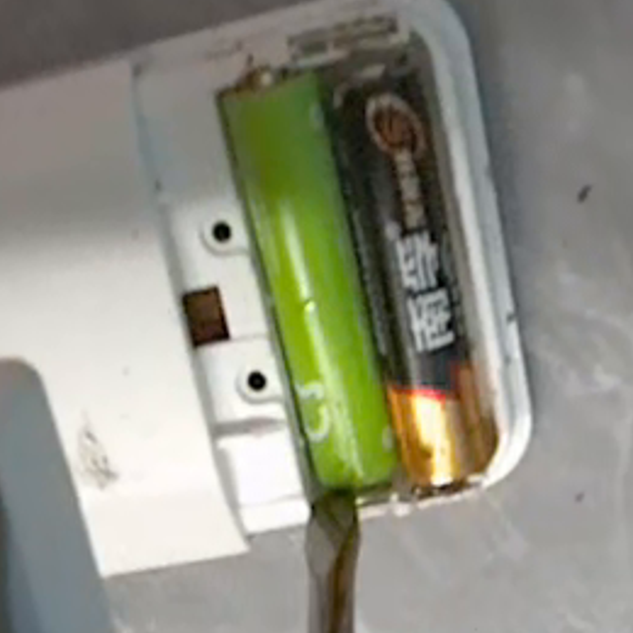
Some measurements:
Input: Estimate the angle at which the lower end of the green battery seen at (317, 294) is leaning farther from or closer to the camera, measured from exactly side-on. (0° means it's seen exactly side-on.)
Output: Farther by 7°
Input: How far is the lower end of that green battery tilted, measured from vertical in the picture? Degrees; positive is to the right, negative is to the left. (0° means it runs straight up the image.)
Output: 13
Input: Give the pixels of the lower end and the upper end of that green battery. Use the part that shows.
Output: (365, 498) and (265, 78)
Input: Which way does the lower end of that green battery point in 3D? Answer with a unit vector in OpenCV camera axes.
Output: x=0.25, y=0.96, z=0.14
